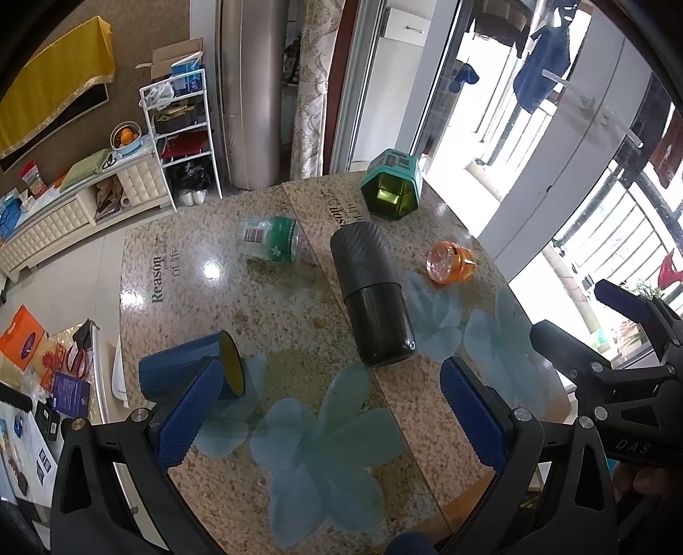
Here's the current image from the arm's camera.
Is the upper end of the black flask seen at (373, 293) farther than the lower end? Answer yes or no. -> yes
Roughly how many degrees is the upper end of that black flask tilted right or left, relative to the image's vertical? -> left by 12 deg
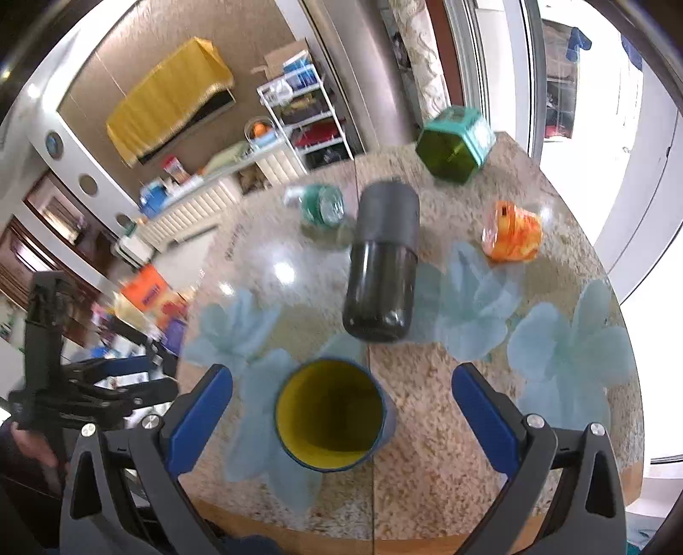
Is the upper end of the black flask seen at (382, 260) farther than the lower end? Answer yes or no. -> yes
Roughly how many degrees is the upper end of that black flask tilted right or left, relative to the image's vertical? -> right by 6 deg
